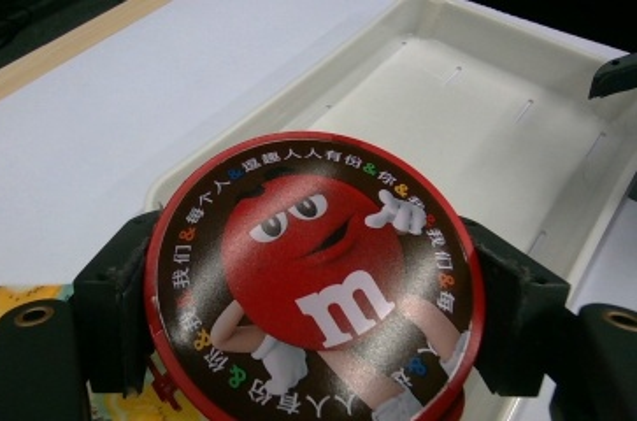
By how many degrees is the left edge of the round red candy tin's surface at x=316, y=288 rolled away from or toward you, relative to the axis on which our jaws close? 2° toward
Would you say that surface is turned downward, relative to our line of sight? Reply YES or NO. NO
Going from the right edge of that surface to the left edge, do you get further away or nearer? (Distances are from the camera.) Nearer
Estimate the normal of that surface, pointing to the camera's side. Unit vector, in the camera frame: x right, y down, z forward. (0.17, -0.42, -0.89)
